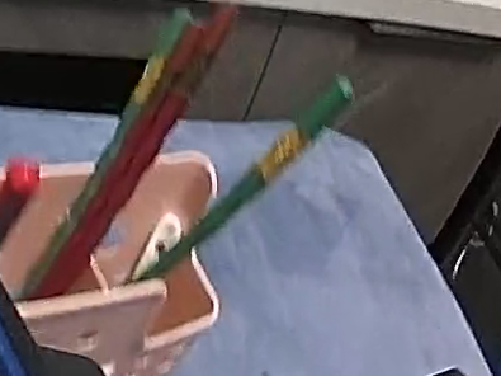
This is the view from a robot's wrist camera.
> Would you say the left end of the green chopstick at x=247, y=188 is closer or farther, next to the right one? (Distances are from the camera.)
Farther
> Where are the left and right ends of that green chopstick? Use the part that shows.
x=137, y=286 and x=350, y=82
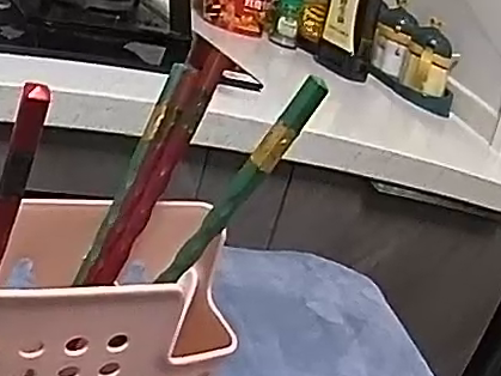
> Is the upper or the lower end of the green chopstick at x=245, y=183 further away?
Lower
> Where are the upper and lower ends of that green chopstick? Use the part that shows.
x=322, y=79 and x=162, y=284
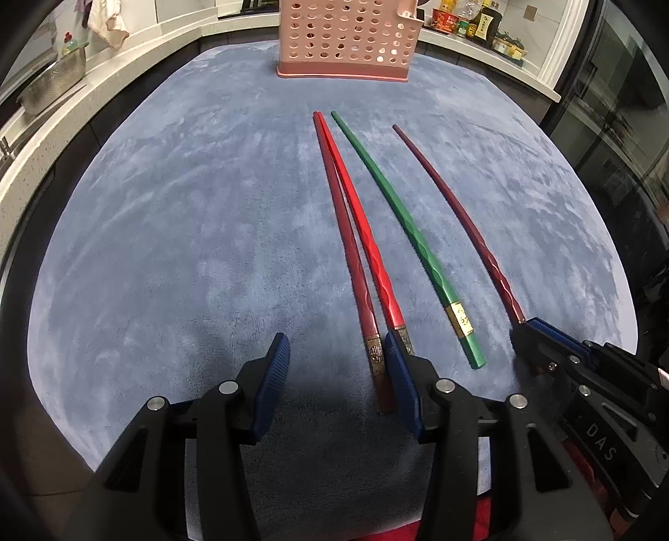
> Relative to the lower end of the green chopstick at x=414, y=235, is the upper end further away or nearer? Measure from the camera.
Further away
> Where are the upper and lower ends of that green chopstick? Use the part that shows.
x=331, y=112 and x=479, y=368
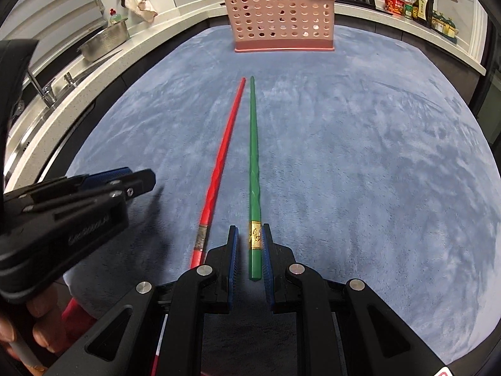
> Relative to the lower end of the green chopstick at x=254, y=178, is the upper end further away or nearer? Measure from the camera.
Further away
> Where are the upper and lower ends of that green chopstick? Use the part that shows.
x=252, y=76 and x=255, y=280
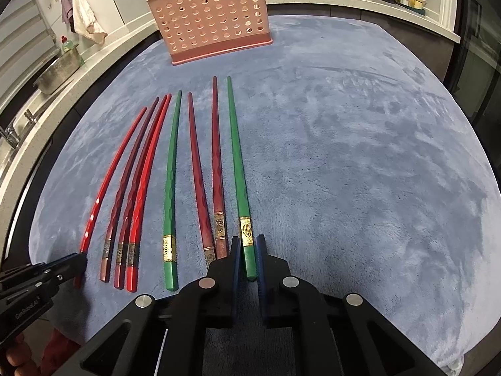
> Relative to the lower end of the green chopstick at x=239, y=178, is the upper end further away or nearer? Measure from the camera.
Further away
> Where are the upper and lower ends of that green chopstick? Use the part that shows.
x=228, y=76 and x=252, y=280
